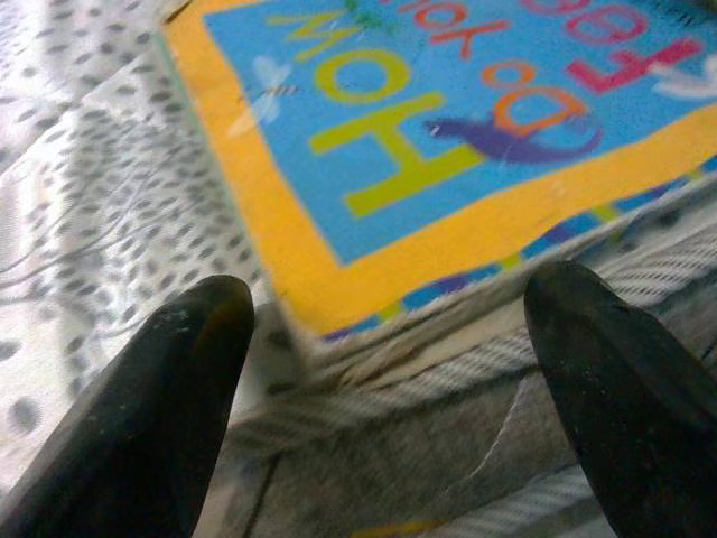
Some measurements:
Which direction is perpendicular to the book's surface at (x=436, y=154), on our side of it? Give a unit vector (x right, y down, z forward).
(-0.10, -0.56, -0.82)
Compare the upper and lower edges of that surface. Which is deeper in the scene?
The upper edge.
